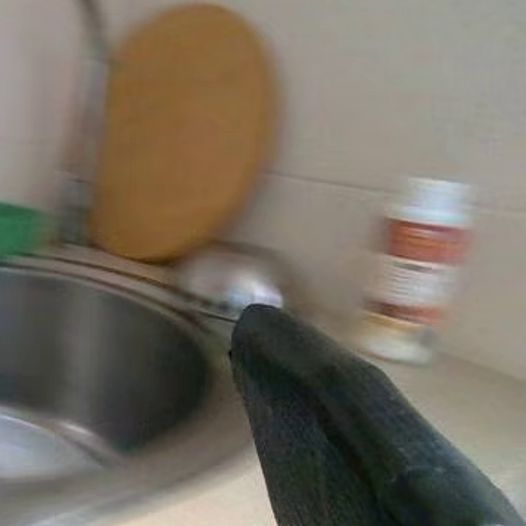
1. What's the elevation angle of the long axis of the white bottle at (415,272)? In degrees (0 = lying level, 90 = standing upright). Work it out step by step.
Ends: lower (390,359); upper (442,180)
Axis, upper to lower (right, down, forward): [-0.21, 0.97, 0.11]
Up: [0.16, -0.97, -0.18]
Result: 85°.
